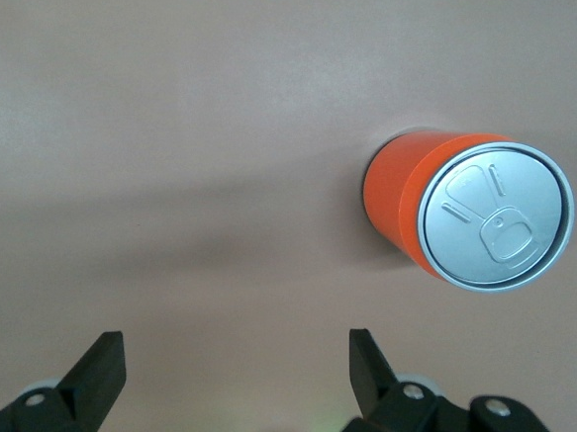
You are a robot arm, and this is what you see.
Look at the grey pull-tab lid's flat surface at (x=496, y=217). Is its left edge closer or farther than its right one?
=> closer
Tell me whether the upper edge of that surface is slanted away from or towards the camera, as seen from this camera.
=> towards the camera
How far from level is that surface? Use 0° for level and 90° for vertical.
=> 1°
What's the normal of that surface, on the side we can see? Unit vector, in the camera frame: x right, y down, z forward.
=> (0.07, 0.23, -0.97)
